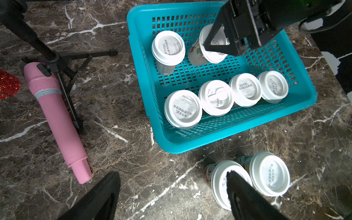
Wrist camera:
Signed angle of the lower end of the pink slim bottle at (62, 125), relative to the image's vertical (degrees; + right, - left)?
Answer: 24
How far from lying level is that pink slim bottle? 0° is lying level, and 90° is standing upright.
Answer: 5°
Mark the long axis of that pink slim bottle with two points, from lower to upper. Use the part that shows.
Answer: (86, 181) and (34, 62)
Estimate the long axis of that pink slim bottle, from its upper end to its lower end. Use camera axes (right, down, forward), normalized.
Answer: (0.48, 0.88, -0.03)
